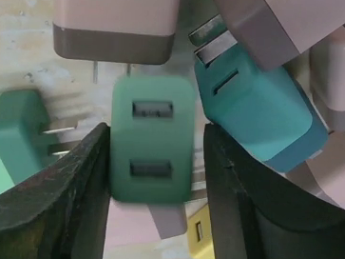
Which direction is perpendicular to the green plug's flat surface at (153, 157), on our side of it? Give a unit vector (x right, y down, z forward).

[0.05, 0.11, -0.99]

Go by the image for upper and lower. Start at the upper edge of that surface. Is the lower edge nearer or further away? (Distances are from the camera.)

Further away.

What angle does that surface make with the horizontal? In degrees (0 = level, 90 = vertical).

36 degrees.

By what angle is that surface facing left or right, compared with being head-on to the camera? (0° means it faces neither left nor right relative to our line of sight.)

0 degrees.

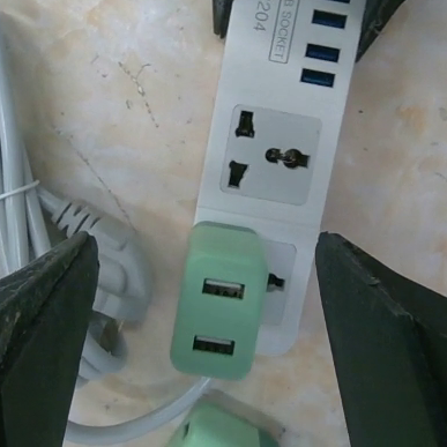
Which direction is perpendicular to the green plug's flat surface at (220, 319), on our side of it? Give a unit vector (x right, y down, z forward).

[0.01, 0.22, -0.98]

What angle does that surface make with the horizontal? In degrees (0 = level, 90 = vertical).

1 degree.

